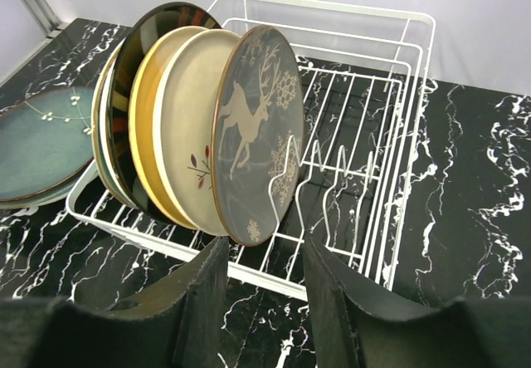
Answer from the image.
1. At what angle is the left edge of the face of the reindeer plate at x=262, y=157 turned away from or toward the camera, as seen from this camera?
58 degrees toward the camera
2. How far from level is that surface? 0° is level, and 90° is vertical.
71 degrees
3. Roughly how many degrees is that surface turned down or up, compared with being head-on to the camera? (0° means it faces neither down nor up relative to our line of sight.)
4 degrees down
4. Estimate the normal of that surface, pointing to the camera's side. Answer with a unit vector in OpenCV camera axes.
x=0.85, y=0.08, z=-0.51
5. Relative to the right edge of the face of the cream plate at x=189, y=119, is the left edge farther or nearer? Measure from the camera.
nearer
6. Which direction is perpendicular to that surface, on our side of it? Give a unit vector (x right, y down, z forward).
x=0.87, y=0.07, z=-0.49
